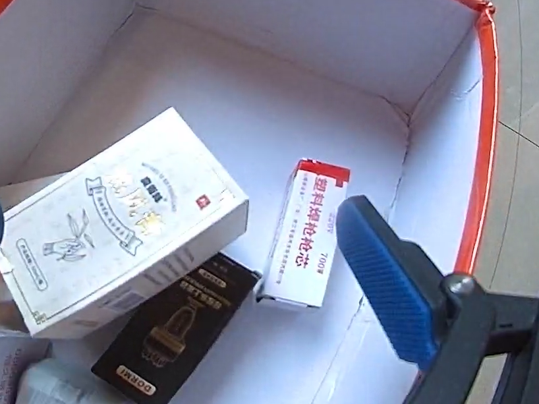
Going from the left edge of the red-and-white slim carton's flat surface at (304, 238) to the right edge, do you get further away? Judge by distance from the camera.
Yes.
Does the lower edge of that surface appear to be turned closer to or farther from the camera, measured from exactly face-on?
Closer to the camera.
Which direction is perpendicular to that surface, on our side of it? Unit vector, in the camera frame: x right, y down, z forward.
x=0.18, y=-0.26, z=-0.95
